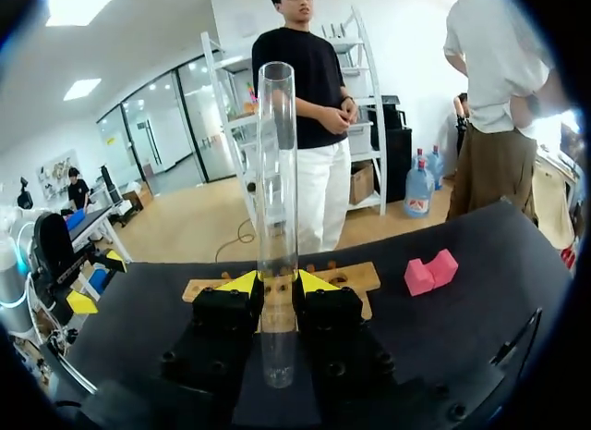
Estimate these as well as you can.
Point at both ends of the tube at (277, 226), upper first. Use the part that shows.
(275, 62) and (282, 387)
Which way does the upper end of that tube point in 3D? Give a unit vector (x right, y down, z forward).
(-0.03, -1.00, 0.05)
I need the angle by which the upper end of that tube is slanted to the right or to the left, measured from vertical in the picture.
1 degree left
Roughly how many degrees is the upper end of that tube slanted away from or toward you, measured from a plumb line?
34 degrees away
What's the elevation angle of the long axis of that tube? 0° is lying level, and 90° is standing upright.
53 degrees
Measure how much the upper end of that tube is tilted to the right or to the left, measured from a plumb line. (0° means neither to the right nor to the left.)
16 degrees right
